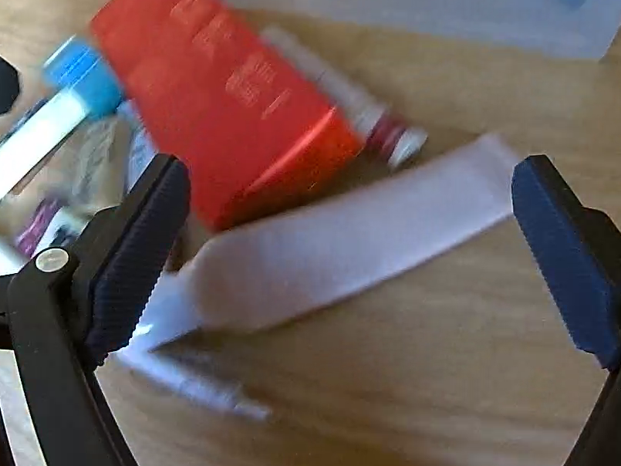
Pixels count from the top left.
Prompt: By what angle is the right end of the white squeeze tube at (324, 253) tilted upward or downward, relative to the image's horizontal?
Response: upward by 21 degrees

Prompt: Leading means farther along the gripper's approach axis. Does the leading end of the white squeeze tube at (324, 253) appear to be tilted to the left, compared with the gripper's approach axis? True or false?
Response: false

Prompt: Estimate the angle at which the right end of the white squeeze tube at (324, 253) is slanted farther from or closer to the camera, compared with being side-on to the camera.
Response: farther from the camera by 11 degrees

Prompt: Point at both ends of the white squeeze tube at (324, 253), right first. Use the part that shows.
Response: (521, 162) and (118, 318)

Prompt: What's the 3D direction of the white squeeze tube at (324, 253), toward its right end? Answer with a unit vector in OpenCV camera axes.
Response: x=0.92, y=-0.36, z=0.14

